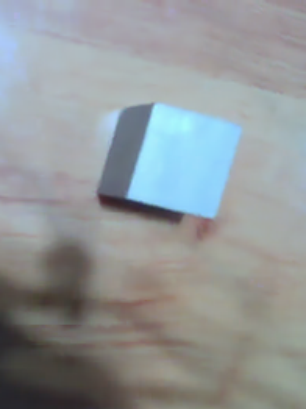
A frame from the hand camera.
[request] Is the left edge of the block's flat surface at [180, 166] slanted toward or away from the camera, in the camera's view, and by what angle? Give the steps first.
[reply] Normal (right, down, forward): x=0.37, y=0.08, z=-0.93
Result: toward by 24 deg
